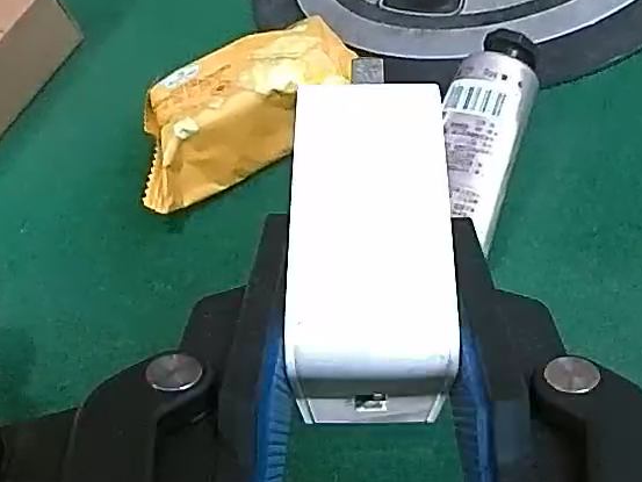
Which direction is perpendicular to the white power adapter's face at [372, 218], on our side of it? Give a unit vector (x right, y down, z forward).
x=-0.09, y=-0.44, z=-0.89

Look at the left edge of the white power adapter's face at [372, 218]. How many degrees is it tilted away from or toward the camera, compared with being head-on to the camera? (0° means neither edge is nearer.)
away by 2°

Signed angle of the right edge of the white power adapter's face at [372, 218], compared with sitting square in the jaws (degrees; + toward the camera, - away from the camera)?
3

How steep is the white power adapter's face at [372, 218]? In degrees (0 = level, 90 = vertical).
20°

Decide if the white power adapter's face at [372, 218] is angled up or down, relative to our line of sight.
up

